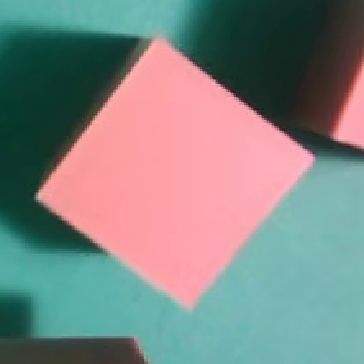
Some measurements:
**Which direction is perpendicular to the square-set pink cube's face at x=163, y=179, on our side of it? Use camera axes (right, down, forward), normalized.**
[0.10, 0.14, -0.99]

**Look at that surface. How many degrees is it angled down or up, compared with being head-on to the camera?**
Down by 8 degrees

